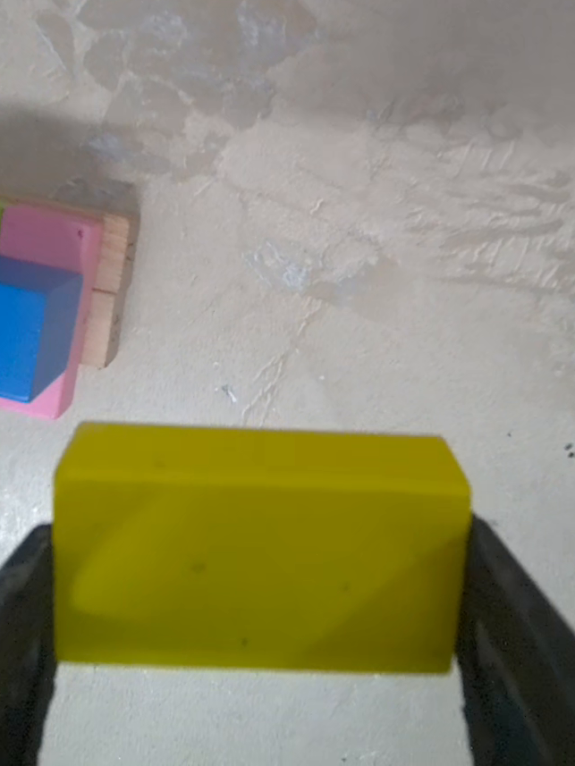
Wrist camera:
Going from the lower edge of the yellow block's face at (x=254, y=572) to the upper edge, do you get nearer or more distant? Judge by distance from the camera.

Nearer

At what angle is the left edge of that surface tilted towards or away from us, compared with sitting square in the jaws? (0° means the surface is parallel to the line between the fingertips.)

0 degrees

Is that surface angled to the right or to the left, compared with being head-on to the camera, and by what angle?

0 degrees

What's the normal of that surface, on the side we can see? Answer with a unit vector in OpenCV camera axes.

x=0.06, y=0.33, z=-0.94

